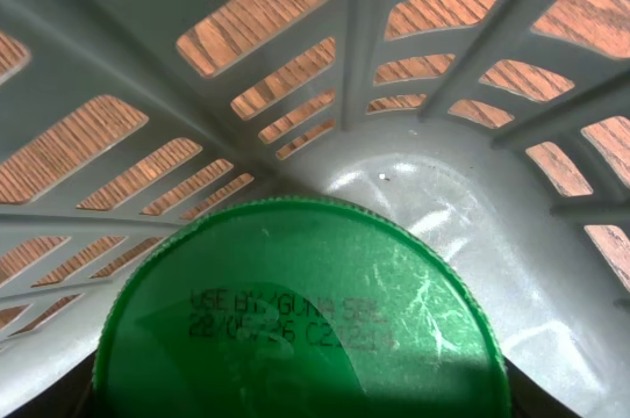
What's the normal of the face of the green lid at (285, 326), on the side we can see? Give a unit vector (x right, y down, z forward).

[0.05, -0.13, -0.99]

